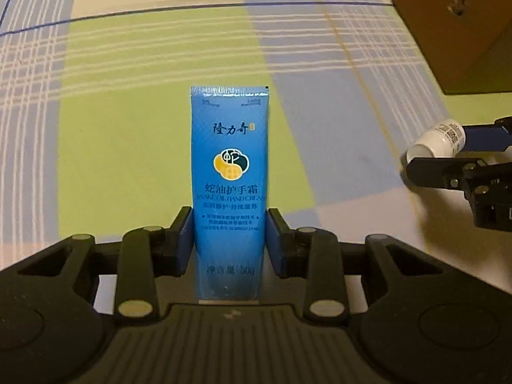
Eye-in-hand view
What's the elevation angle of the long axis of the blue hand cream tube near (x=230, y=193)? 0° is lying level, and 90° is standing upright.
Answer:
32°
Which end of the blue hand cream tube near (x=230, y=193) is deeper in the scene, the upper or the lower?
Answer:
Lower
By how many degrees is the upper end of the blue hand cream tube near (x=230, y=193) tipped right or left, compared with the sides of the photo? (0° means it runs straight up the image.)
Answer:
0°
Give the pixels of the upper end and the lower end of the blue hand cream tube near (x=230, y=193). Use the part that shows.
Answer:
(x=230, y=86) and (x=229, y=300)
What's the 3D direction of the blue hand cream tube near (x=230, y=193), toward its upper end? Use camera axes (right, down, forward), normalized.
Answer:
[0.02, -0.96, -0.27]
